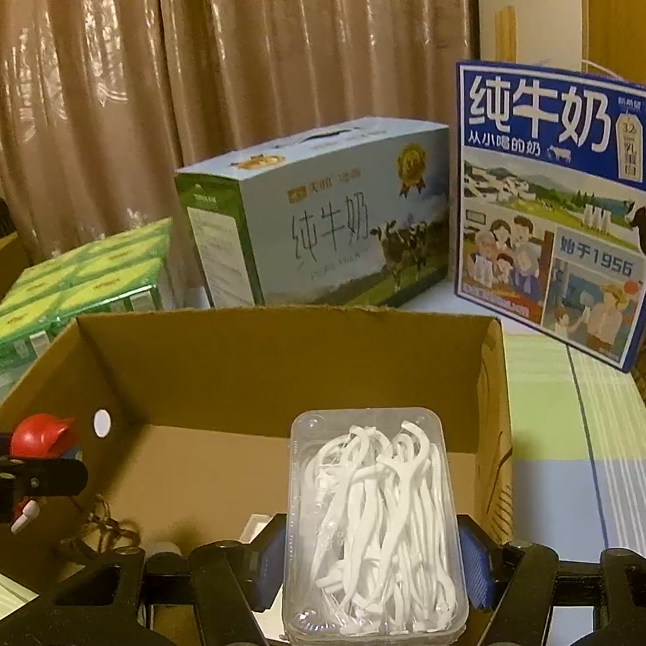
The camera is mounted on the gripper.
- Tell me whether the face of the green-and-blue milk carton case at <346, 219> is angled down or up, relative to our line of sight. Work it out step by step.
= Normal (right, down, forward): x=0.66, y=0.32, z=-0.68
Result: down
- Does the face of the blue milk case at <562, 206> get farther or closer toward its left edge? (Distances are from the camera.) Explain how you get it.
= Normal (right, down, forward): x=-0.75, y=0.44, z=-0.49
Result: farther
